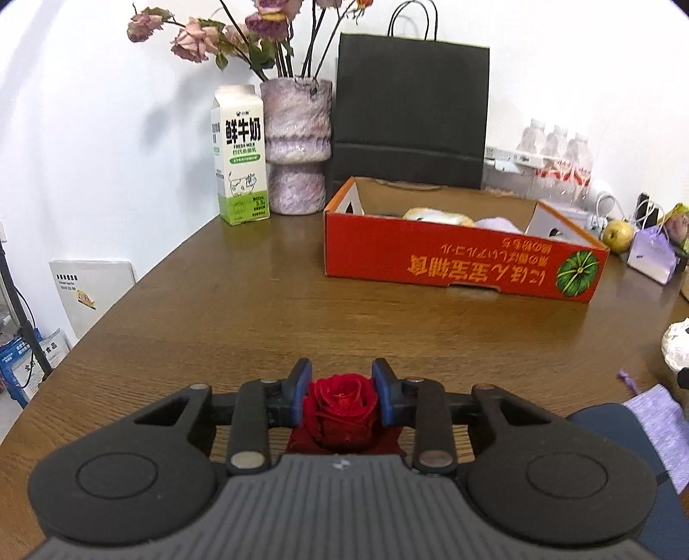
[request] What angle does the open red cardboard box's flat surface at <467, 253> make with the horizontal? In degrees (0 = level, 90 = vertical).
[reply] 88 deg
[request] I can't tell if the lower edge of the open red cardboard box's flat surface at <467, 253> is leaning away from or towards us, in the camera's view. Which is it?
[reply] away from us
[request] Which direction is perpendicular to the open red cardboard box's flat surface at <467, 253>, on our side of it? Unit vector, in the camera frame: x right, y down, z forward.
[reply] (-0.15, 0.49, -0.86)
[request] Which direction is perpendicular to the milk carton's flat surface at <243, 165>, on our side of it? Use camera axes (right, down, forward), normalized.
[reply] (0.56, 0.38, -0.73)
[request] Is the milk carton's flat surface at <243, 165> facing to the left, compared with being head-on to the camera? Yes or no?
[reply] no
